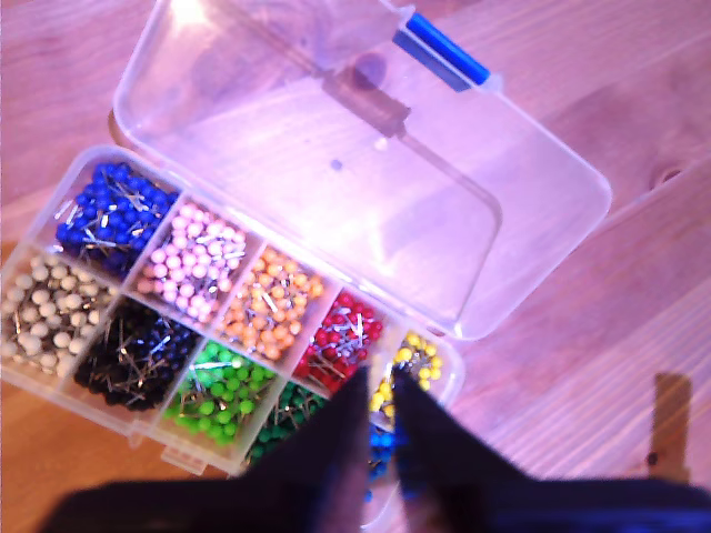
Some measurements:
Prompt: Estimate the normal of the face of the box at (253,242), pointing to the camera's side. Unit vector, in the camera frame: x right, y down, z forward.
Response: [0.33, -0.05, -0.94]

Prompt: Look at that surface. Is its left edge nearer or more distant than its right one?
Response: Nearer

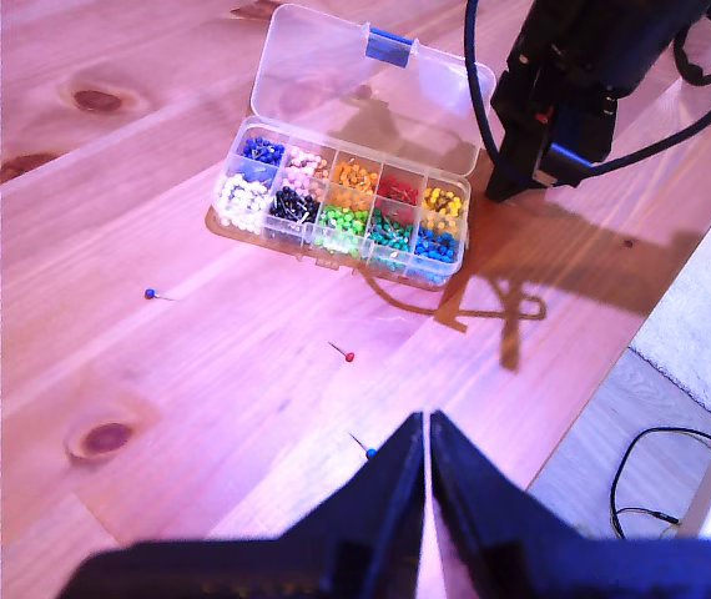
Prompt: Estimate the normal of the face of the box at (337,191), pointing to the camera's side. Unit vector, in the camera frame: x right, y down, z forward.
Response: [0.16, -0.57, -0.81]

